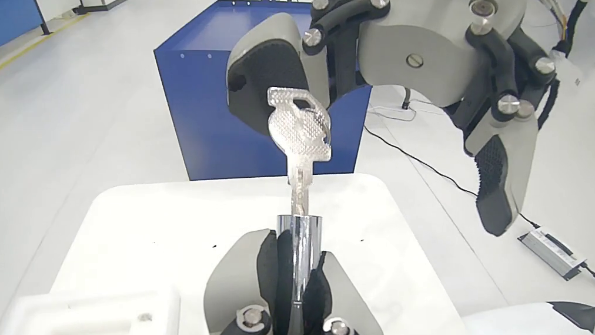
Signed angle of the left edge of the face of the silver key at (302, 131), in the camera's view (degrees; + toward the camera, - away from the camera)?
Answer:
5
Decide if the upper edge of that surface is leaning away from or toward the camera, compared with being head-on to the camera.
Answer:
Away.
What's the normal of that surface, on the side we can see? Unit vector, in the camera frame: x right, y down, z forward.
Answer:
x=0.07, y=-0.16, z=-0.98
